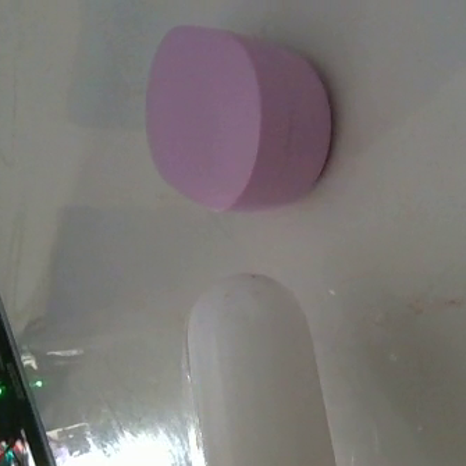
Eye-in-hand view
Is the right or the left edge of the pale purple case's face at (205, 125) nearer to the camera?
the right edge
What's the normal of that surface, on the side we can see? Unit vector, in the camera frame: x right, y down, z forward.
[-0.84, 0.05, -0.54]
